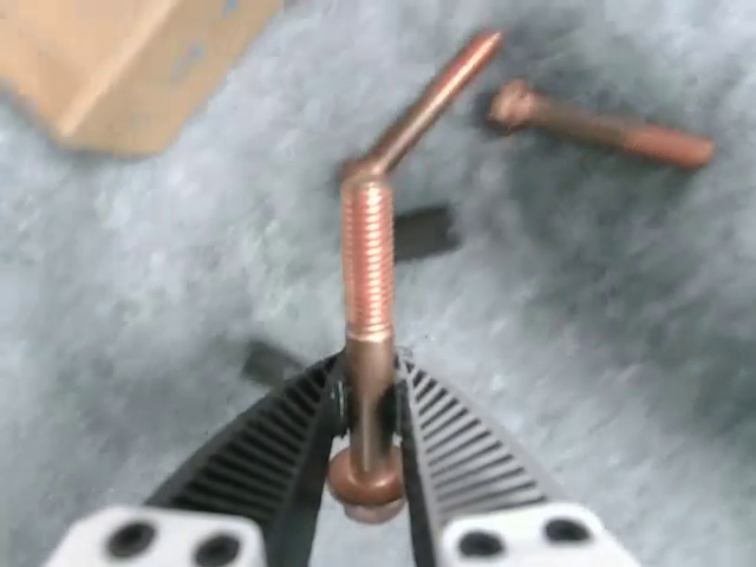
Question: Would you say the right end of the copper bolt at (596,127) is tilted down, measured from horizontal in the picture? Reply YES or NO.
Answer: YES

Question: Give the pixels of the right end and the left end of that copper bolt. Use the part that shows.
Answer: (711,158) and (493,100)

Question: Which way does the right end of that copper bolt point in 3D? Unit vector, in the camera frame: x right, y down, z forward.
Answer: [0.96, 0.27, -0.03]

